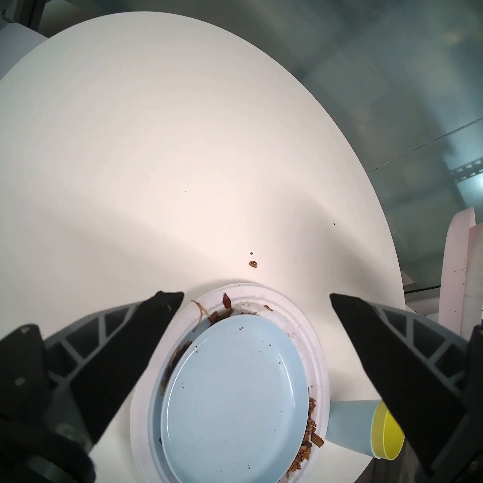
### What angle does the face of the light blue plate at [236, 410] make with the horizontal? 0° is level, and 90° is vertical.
1 degree.

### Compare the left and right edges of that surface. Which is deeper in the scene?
Right.

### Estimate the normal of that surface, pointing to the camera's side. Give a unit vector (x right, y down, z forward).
x=0.61, y=-0.27, z=-0.74

